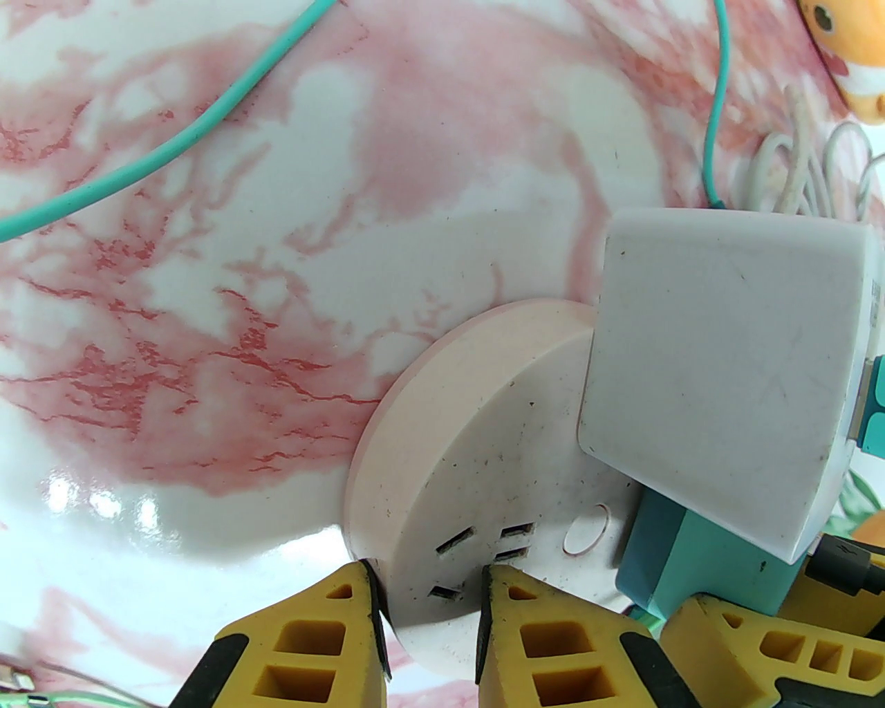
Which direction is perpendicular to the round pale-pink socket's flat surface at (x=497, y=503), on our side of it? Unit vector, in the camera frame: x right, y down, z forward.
[0.43, 0.24, -0.87]
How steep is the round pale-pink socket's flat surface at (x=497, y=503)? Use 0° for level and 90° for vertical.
1°
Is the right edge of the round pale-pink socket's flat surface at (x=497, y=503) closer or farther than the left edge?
farther
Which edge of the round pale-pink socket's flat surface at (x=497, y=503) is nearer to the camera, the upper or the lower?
the upper edge
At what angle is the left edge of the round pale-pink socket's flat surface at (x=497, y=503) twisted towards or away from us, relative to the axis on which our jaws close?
21° towards us
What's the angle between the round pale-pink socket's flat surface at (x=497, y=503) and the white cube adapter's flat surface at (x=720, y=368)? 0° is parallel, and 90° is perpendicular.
84°
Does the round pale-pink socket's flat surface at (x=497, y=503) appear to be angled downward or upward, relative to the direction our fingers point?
upward
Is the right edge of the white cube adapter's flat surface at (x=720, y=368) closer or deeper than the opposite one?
closer
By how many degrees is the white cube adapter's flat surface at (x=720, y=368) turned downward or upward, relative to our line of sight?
5° downward
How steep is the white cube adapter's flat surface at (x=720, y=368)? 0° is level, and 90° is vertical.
85°
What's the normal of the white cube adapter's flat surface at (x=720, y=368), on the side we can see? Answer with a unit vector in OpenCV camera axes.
[-0.85, 0.05, -0.52]
